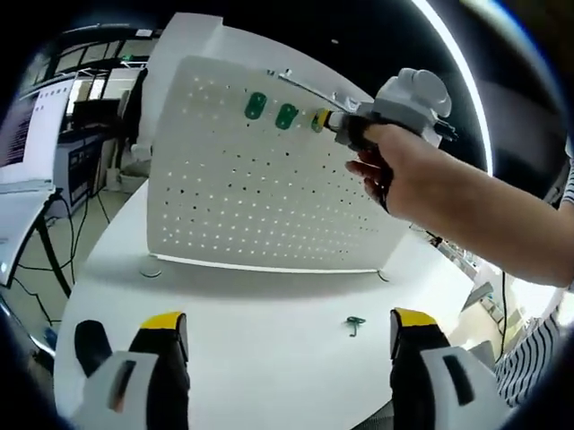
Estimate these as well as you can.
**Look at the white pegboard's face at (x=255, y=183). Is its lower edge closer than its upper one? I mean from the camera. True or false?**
False

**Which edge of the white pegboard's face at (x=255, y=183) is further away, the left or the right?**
Right

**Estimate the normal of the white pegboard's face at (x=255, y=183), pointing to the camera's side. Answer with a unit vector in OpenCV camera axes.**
(0.32, 0.46, -0.83)

